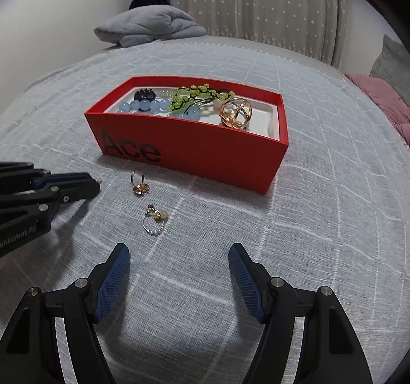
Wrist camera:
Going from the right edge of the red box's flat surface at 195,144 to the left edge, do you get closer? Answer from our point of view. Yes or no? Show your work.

Normal (right, down, forward): [-0.30, 0.76, -0.58]
Result: No

